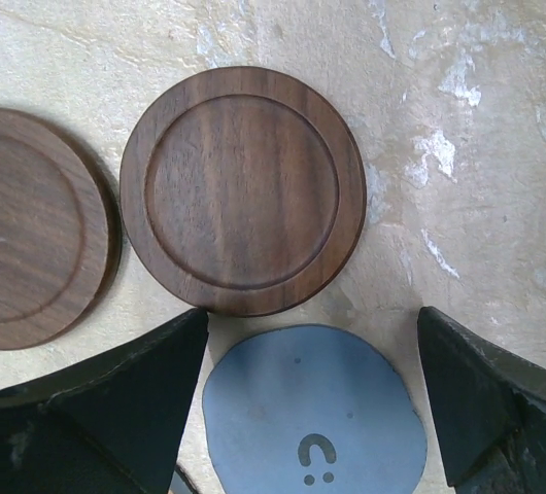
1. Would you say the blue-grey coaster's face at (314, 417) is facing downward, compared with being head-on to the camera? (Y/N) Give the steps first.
Normal (right, down, forward): x=-0.17, y=0.08, z=-0.98
Result: Y
